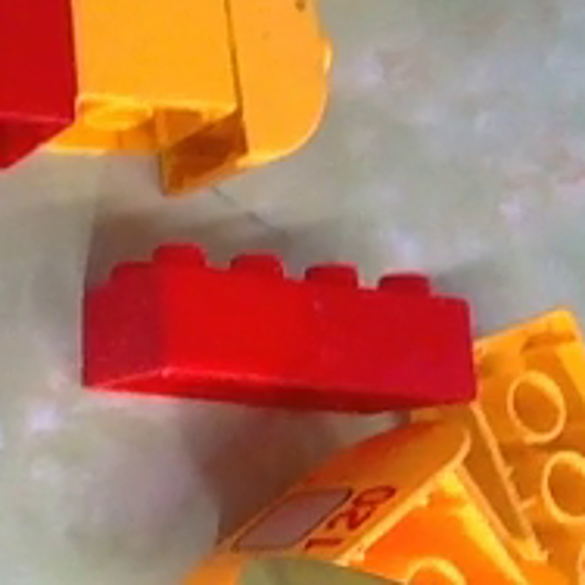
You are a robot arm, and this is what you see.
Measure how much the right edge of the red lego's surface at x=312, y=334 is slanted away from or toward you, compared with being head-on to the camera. Away by 35 degrees.
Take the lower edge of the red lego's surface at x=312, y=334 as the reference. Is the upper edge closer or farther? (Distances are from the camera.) Farther.
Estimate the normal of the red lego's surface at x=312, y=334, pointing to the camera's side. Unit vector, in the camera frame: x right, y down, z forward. (0.56, -0.17, -0.81)
